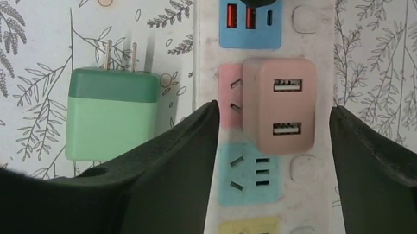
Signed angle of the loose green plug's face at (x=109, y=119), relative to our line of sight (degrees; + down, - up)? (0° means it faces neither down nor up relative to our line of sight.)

12

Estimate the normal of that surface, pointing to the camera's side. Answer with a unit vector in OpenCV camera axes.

x=0.07, y=0.21, z=-0.97

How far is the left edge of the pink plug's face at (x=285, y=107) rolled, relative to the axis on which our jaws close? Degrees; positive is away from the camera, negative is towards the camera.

-16

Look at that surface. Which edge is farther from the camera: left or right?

right

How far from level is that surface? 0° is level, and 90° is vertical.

0°

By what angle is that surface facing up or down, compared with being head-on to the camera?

8° down

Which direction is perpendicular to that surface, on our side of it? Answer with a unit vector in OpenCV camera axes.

x=0.07, y=0.16, z=-0.99

